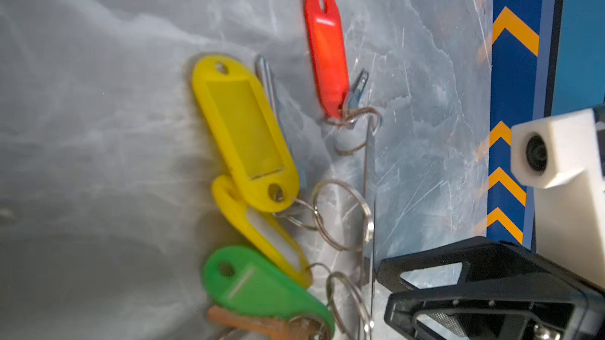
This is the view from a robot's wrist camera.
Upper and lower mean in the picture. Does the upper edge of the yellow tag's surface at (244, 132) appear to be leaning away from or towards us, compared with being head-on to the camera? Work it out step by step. Normal (right, down, forward): (0.57, -0.29, -0.77)
Result: away from us
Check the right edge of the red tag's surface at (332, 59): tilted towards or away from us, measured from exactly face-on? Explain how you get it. Normal (right, down, forward): (0.61, 0.01, -0.79)
Result: away from us
